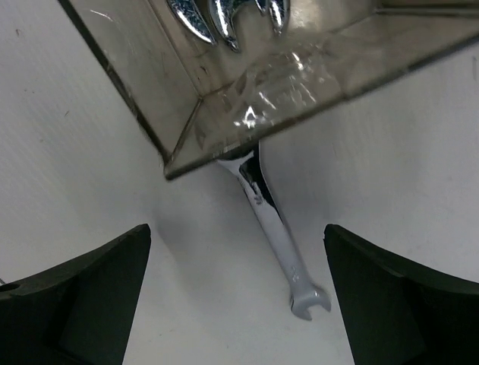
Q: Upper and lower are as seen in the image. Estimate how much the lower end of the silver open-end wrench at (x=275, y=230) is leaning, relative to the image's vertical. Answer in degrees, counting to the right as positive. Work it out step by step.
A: Ends: lower (x=315, y=317); upper (x=238, y=151)
Result: 25
